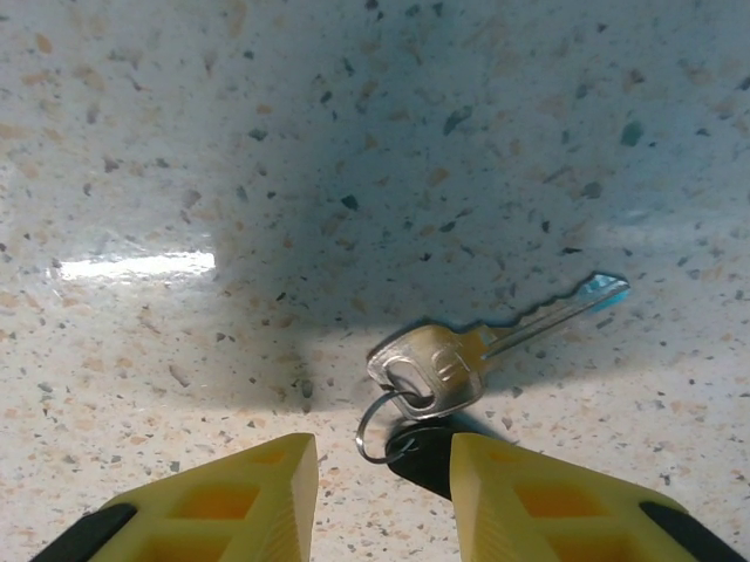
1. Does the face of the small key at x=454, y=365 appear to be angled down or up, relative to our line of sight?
Down
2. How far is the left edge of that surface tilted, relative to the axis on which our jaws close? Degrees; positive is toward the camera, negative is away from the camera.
3
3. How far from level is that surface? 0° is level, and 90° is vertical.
2 degrees
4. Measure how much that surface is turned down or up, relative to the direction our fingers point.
Down by 4 degrees
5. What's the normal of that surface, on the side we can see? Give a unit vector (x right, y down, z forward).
[0.05, 0.50, -0.86]
